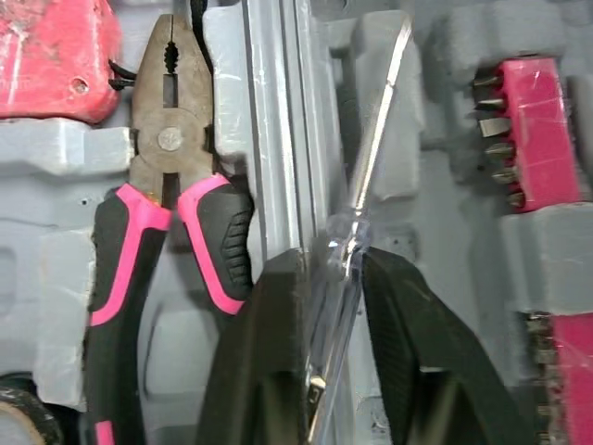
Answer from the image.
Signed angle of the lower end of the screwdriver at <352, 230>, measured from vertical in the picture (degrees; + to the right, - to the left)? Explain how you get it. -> Ends: lower <301, 441>; upper <403, 16>
Result: -13
